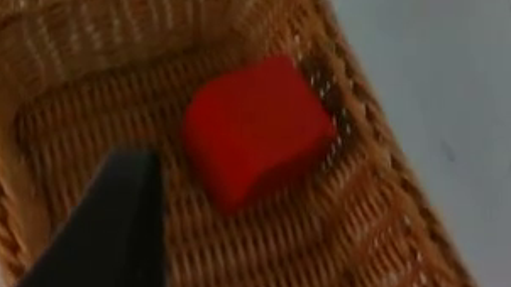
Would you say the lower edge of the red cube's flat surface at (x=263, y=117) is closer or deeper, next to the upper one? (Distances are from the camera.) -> Closer.
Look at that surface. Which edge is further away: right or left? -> The right edge.
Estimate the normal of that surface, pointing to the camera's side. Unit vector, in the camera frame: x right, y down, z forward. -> [0.26, -0.44, -0.86]
